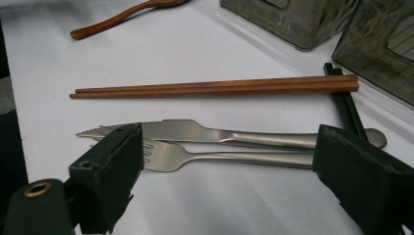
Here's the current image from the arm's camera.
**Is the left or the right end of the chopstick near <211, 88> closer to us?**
right

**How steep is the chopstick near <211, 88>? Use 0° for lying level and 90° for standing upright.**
3°

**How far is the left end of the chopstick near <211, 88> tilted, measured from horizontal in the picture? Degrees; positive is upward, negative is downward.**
-2

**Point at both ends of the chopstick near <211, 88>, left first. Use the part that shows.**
<69, 95> and <358, 82>

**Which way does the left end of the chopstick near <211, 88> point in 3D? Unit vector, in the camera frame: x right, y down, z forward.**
x=-0.99, y=0.02, z=0.15

